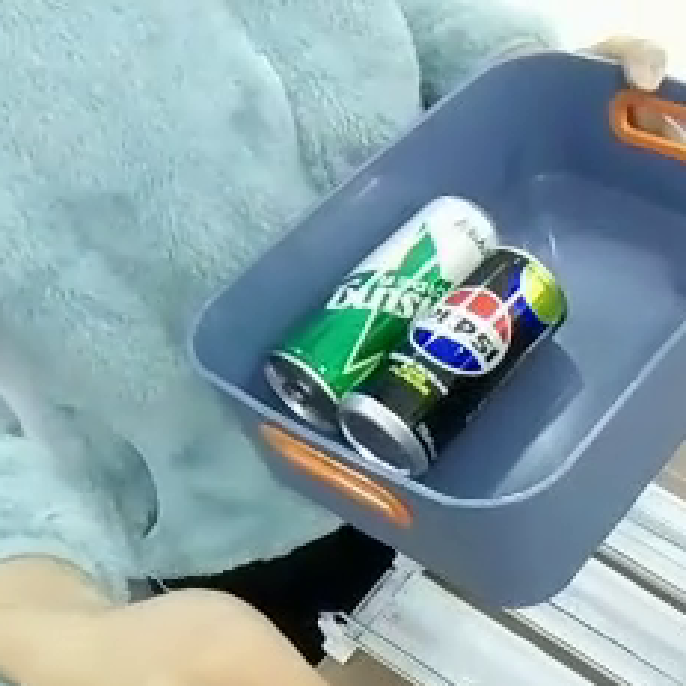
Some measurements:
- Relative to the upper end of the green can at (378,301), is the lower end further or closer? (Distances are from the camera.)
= Closer
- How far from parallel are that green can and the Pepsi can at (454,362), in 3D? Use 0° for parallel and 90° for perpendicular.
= 3°
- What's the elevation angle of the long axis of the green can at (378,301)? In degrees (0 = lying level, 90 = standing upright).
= 0°
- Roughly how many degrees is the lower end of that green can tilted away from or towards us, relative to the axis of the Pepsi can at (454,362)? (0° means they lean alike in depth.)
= Towards by 3°
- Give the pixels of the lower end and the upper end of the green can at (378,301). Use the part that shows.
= (282,401) and (477,204)
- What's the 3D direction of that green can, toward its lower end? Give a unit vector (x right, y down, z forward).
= x=-0.63, y=0.67, z=-0.40
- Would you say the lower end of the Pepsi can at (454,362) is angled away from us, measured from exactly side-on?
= No
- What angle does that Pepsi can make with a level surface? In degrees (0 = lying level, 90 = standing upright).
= 1°
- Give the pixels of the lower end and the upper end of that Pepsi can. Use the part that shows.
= (363,458) and (547,268)
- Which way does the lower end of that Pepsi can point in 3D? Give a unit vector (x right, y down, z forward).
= x=-0.66, y=0.67, z=-0.36
